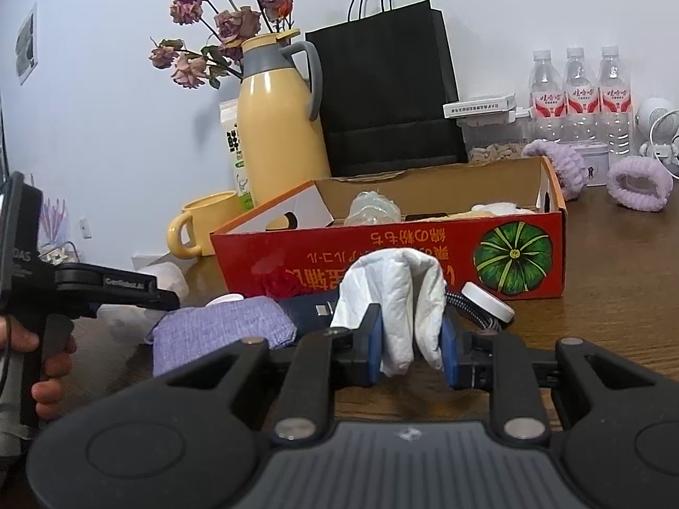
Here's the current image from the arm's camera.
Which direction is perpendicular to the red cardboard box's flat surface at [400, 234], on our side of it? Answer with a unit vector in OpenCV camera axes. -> (-0.41, 0.44, -0.80)
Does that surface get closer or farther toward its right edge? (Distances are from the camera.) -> Closer.
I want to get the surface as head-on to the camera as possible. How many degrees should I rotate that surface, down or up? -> Turn it 24 degrees up.
